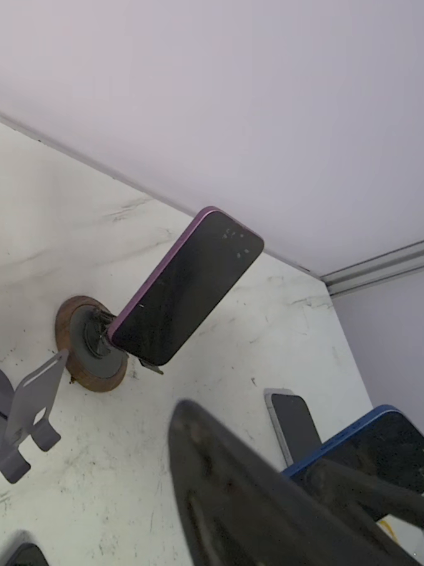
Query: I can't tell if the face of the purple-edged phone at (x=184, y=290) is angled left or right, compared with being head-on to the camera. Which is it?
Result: Right
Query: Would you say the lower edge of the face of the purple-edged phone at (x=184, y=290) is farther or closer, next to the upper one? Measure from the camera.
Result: Farther
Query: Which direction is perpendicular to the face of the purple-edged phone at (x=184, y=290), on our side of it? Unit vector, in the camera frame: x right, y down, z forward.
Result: x=0.51, y=0.52, z=-0.68
